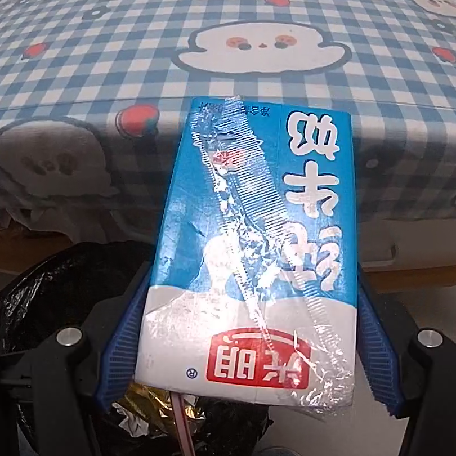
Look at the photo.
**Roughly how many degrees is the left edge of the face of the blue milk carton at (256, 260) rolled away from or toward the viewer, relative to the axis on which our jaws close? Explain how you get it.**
Normal (right, down, forward): (-0.04, -0.37, -0.93)
Line between the fingertips: (1.00, 0.01, -0.07)
Result: toward by 1 deg

